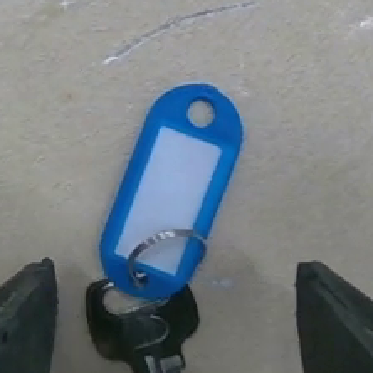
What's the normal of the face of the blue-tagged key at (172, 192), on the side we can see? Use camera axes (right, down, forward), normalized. (0.10, 0.08, -0.99)
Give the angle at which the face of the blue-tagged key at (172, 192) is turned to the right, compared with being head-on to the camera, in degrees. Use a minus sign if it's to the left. 5
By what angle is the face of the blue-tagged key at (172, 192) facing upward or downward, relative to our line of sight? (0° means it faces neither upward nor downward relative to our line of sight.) 5° down
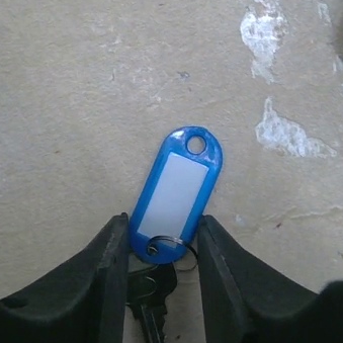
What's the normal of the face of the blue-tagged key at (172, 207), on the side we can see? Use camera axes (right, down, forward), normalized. (0.03, 0.01, -1.00)
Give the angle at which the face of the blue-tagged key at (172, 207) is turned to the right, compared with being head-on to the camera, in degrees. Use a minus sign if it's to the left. 2
